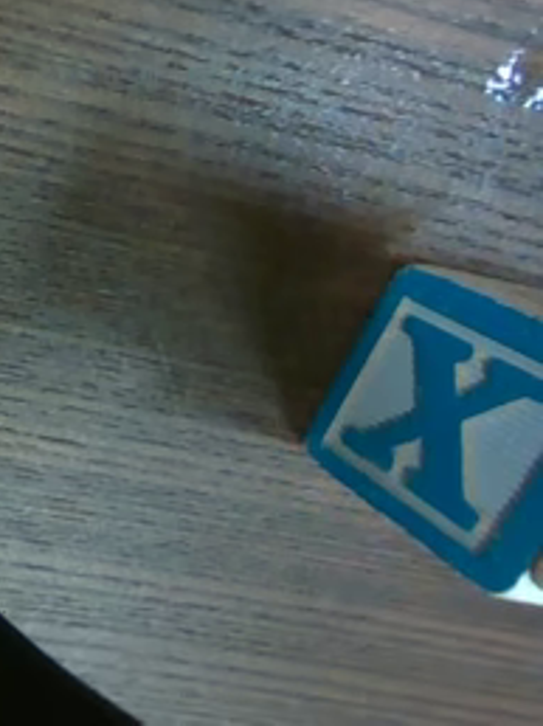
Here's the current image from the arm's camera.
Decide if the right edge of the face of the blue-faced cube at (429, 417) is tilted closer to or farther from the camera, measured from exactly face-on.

closer

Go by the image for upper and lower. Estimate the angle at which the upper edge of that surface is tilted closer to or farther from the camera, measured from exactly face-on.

farther by 6°

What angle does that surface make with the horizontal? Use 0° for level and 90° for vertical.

86°

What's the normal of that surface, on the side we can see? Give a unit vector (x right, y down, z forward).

[-0.66, -0.11, -0.74]

